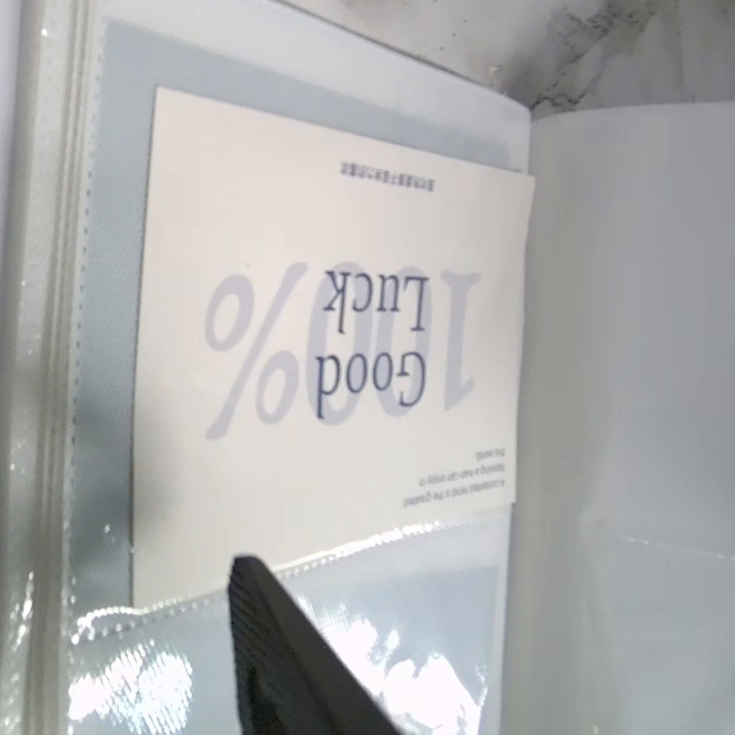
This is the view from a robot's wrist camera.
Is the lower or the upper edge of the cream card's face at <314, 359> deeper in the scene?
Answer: Lower
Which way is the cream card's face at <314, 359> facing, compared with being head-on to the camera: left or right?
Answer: Right
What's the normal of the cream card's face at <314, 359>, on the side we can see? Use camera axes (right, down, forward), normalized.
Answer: [0.82, 0.12, -0.57]
